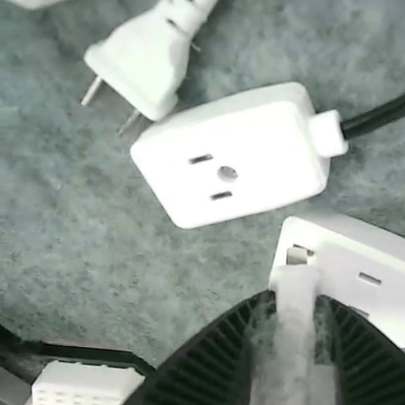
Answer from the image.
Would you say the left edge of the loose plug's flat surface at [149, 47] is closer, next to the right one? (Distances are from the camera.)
No.

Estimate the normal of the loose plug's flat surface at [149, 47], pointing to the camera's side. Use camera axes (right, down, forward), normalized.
x=-0.35, y=0.29, z=-0.89

